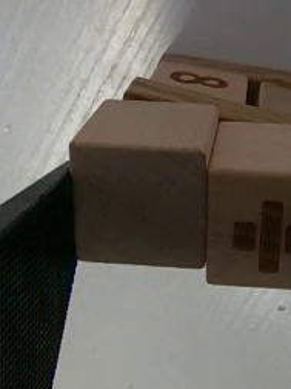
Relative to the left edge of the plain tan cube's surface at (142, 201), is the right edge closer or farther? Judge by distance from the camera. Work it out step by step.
Normal (right, down, forward): (-0.23, 0.47, -0.85)
Result: Closer
